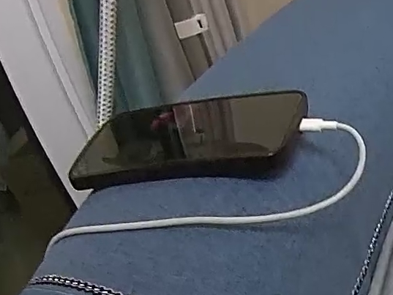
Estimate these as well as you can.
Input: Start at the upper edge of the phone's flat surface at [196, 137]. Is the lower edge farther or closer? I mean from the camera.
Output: Closer
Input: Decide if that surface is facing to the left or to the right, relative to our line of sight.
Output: To the left
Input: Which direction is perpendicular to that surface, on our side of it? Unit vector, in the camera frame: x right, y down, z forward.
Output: [-0.30, -0.80, -0.52]
